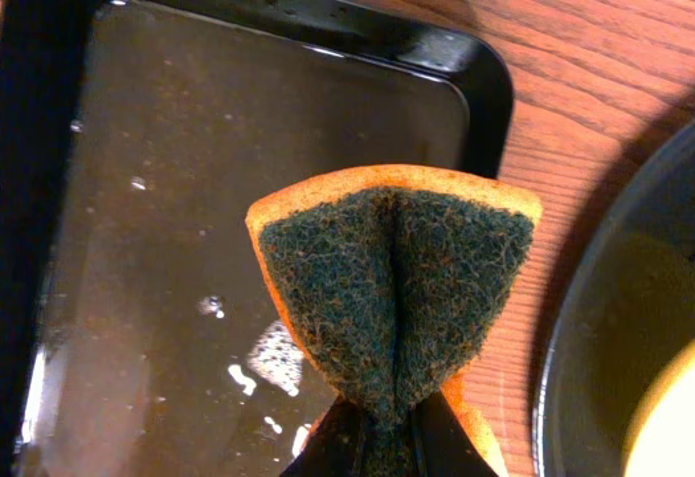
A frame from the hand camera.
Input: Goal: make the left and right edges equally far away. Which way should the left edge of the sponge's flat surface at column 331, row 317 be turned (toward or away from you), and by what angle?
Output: Turn it 4° toward me
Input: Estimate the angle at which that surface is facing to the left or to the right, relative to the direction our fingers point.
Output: 4° right
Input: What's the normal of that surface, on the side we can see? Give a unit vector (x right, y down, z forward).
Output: (-0.03, -0.02, -1.00)
